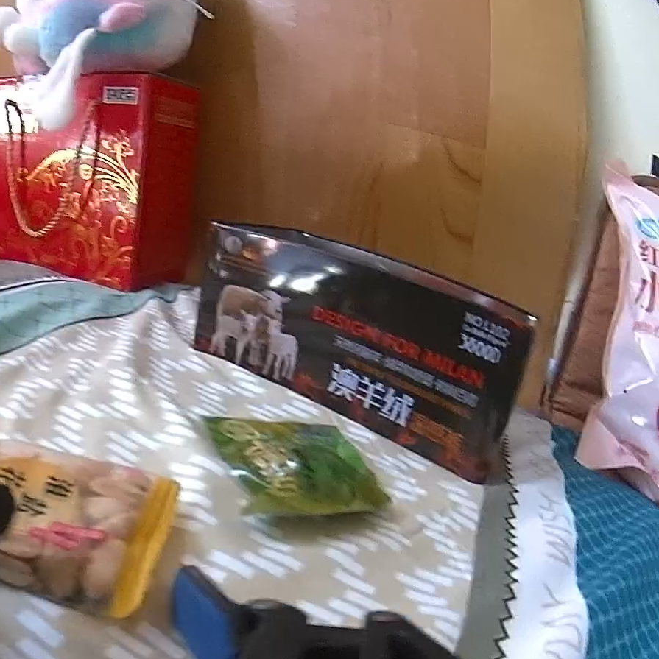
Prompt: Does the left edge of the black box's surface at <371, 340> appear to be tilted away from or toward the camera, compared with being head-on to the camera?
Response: Away.

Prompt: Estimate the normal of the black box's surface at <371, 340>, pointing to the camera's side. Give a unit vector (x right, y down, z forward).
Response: [-0.40, 0.09, -0.91]

